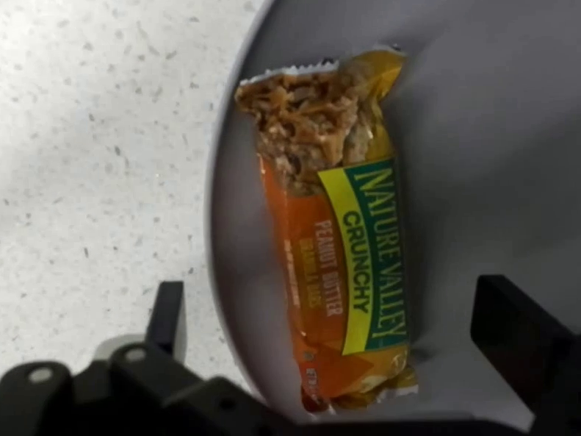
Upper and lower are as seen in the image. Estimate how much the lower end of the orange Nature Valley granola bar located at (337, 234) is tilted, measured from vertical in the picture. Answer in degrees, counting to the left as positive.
-9

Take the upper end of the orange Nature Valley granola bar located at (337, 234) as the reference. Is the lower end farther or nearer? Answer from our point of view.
farther

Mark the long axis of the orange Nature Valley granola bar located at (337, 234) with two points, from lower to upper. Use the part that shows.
(366, 407) and (310, 63)

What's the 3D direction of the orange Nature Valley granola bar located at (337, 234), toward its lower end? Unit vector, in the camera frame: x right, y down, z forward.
[0.18, 0.94, 0.28]

